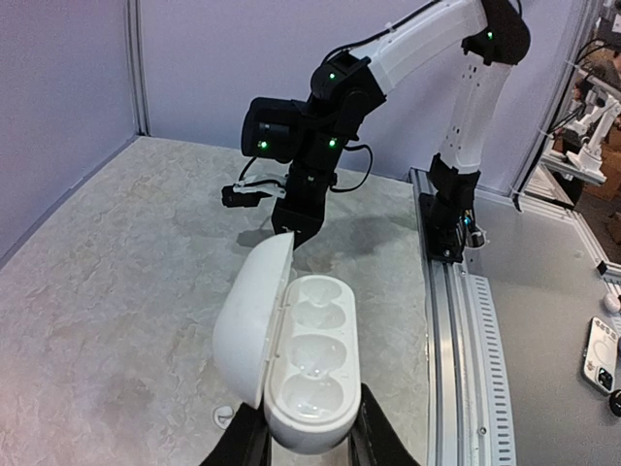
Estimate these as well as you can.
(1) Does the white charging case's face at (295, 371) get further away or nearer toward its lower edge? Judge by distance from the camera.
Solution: nearer
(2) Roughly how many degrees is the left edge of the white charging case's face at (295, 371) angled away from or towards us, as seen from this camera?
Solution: towards us by 6 degrees
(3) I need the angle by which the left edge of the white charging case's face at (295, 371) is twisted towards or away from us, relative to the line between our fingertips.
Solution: towards us by 7 degrees
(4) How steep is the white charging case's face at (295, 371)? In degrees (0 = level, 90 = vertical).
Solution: 5 degrees
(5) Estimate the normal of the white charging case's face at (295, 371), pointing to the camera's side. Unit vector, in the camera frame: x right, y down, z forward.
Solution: [0.13, -0.79, -0.60]
